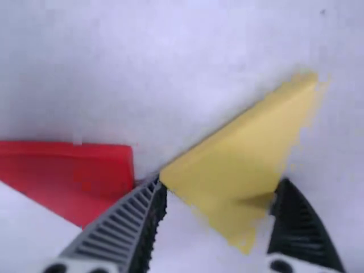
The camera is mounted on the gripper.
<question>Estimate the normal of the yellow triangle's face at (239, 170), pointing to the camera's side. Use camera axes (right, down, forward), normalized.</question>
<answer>(-0.01, 0.53, -0.85)</answer>
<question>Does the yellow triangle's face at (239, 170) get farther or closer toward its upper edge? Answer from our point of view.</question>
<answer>closer</answer>
